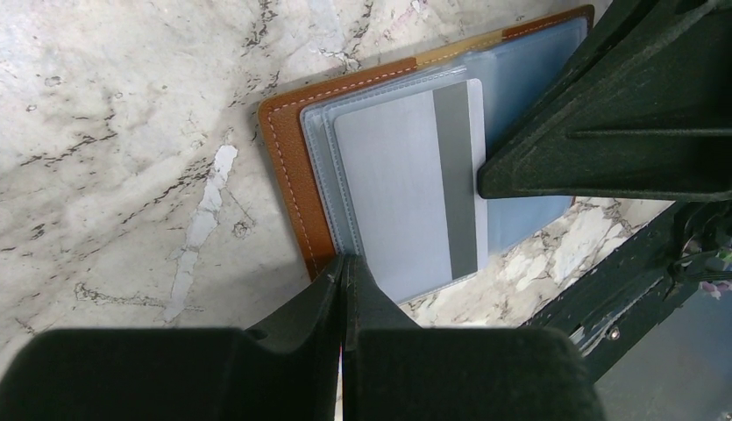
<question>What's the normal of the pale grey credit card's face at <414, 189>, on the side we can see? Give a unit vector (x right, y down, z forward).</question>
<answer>x=0.32, y=0.40, z=-0.86</answer>
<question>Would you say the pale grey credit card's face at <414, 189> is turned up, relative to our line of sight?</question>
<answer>no</answer>
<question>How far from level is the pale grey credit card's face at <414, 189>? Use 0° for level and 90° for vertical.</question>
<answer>11 deg</answer>
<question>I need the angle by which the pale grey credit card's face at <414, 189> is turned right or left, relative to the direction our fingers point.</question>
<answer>19 deg right</answer>
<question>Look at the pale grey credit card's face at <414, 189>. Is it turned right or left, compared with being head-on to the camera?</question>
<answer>right</answer>
